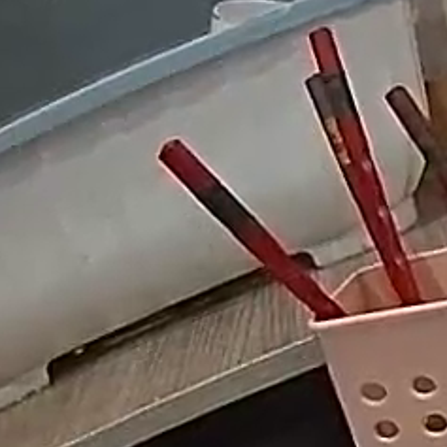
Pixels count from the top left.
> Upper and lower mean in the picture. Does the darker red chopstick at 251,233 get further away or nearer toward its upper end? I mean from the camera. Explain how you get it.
Ends: upper 163,143; lower 340,323
Axis, lower to upper (right, down, forward): (-0.70, -0.68, -0.21)
Result: Nearer
